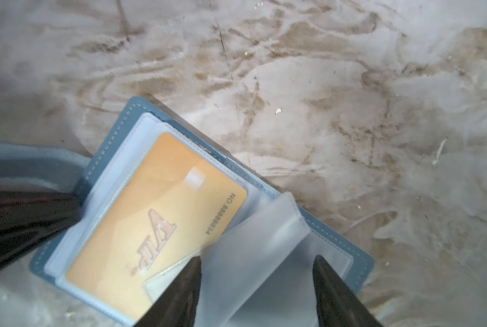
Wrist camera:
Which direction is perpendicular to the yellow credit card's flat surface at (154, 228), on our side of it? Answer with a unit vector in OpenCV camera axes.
[-0.02, 0.03, -1.00]

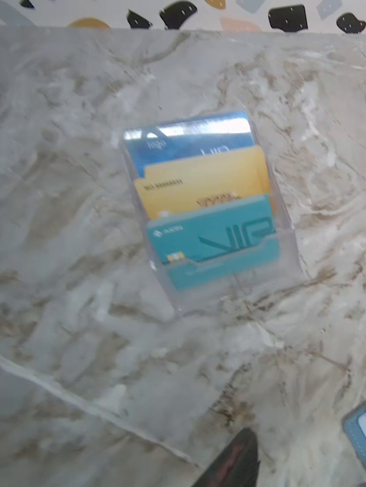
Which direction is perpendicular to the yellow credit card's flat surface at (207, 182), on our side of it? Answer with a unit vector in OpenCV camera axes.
[-0.08, 0.09, -0.99]

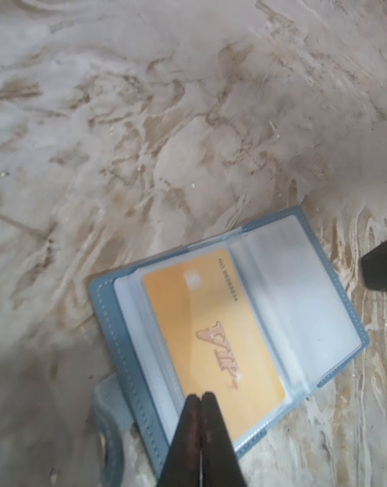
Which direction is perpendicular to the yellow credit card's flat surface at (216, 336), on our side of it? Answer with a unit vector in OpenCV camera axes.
[0.41, -0.34, -0.85]

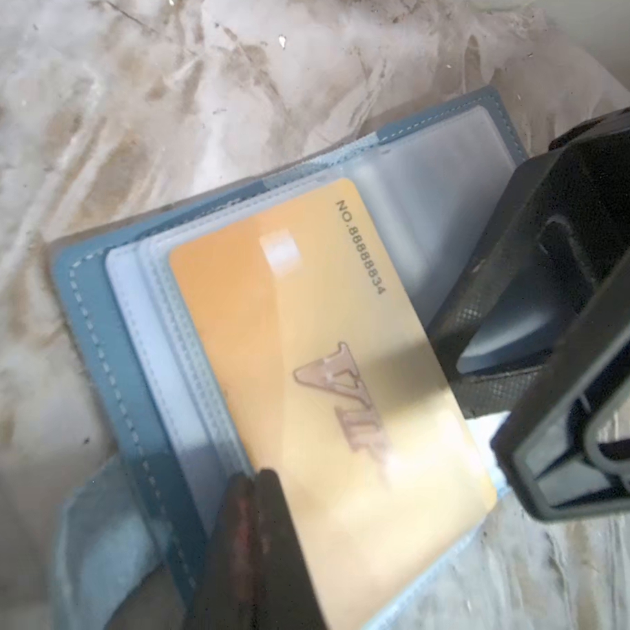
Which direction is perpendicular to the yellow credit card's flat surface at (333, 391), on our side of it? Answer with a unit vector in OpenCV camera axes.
[0.45, -0.15, -0.88]

